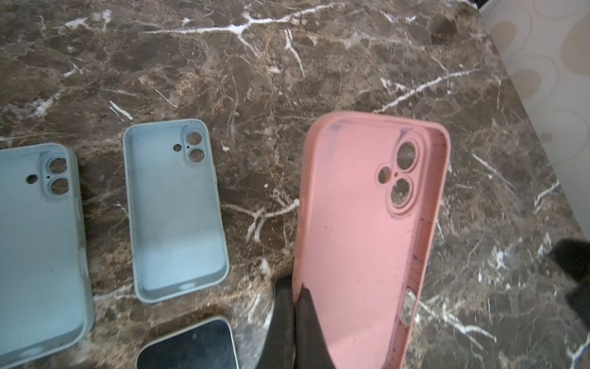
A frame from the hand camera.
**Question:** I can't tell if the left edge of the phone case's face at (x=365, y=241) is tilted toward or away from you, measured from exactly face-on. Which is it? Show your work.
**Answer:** Normal (right, down, forward): (0.32, 0.15, -0.93)
Result: toward

